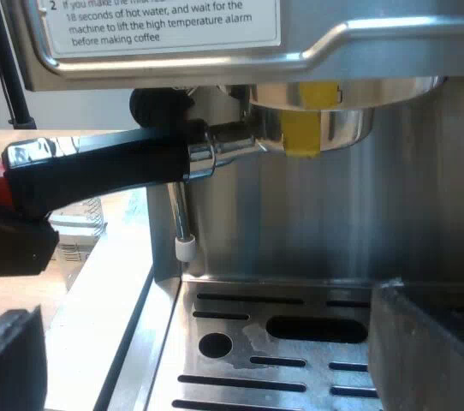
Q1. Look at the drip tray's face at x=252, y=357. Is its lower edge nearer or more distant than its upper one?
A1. Nearer

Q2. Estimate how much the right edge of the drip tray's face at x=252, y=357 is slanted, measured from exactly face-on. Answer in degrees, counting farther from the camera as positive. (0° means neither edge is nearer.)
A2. -2

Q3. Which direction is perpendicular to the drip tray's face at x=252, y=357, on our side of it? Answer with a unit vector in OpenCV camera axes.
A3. [-0.05, -0.85, -0.53]

